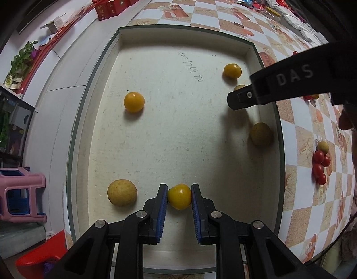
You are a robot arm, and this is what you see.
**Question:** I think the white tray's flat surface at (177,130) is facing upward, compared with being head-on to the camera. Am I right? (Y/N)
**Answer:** Y

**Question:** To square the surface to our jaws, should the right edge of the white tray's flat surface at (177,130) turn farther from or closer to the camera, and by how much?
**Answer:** turn it closer to the camera by 4 degrees

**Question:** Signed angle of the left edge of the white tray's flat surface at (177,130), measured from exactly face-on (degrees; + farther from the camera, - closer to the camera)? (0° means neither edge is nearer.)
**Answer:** -4

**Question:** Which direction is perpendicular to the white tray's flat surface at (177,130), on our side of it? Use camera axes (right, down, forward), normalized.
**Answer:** [0.06, -0.24, -0.97]

